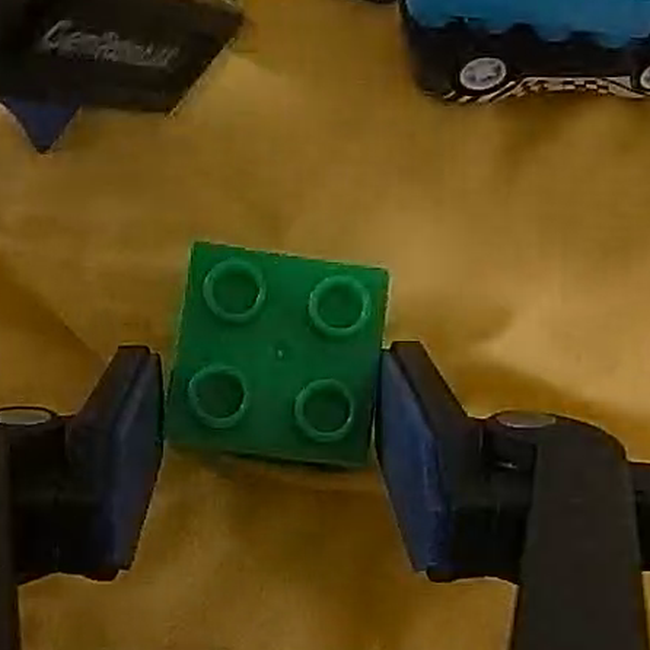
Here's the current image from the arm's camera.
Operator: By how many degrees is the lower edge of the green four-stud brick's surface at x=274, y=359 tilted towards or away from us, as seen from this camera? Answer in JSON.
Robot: {"direction": "towards", "degrees": 9}
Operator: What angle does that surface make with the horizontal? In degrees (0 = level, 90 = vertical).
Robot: 17 degrees
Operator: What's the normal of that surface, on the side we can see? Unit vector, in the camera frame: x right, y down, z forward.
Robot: (0.01, -0.19, -0.98)
